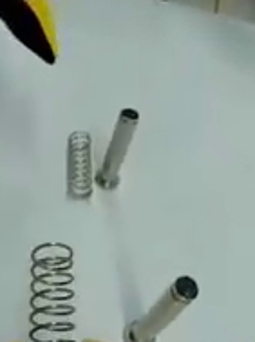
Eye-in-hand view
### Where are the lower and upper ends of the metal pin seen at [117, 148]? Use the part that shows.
[103, 188] and [131, 108]

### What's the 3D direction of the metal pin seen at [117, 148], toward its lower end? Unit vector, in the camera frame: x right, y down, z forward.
[-0.28, 0.68, 0.68]

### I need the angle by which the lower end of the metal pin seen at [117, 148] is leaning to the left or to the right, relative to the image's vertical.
Left by 19 deg

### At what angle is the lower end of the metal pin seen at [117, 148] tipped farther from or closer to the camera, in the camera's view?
Farther by 41 deg

